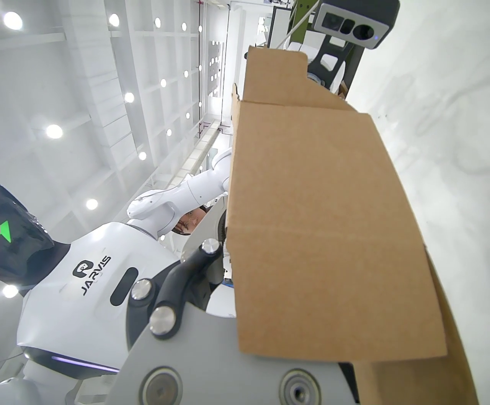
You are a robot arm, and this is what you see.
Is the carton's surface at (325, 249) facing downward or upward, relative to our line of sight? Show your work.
Normal (right, down, forward): (0.06, -0.44, -0.90)
Result: up
